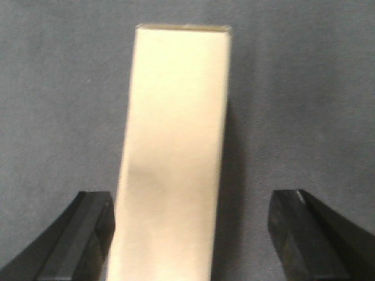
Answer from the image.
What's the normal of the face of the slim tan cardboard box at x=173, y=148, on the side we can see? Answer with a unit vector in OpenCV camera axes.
(-0.13, -0.06, -0.99)

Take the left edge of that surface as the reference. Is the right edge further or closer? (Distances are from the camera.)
Closer.

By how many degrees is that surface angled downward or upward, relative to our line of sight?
Upward by 2 degrees.

